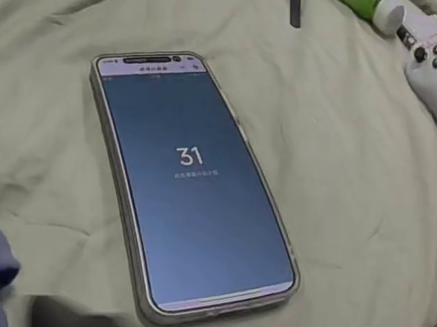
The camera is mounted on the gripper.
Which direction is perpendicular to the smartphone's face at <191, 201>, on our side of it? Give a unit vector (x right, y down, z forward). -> [0.37, -0.61, -0.70]
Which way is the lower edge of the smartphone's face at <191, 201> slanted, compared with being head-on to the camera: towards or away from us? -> Towards us.
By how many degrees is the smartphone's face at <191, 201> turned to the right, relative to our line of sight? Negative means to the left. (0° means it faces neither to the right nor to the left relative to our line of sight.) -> 24
